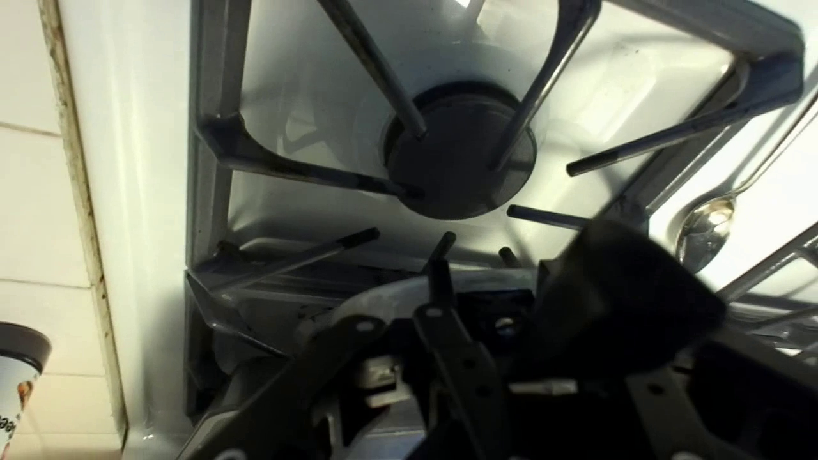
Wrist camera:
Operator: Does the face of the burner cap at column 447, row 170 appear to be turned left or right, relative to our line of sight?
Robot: right
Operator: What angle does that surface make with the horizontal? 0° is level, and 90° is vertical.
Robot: 12 degrees
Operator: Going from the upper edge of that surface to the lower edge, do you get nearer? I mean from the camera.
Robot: no
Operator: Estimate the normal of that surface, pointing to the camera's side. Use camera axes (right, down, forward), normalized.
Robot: (0.16, 0.56, -0.81)
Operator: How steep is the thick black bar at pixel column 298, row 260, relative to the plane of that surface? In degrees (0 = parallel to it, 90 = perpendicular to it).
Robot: 6 degrees
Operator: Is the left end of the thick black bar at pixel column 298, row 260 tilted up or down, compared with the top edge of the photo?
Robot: down
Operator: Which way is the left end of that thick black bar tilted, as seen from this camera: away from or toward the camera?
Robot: away
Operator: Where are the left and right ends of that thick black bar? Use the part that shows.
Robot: column 210, row 292 and column 379, row 231
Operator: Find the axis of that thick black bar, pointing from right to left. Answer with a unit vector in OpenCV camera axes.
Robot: (-0.93, 0.33, 0.18)
